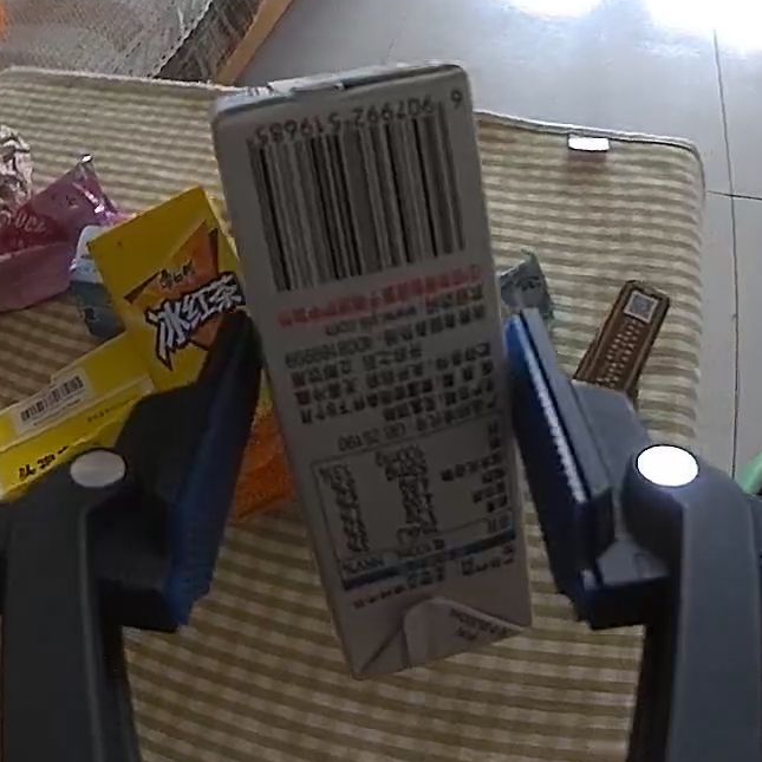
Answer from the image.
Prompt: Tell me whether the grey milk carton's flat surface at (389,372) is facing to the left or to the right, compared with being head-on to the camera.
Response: Right

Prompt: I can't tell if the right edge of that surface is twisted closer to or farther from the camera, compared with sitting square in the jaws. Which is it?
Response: Farther

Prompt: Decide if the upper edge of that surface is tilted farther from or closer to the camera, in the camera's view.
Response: Closer

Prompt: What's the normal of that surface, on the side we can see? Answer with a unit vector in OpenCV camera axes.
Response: (0.25, 0.38, -0.89)

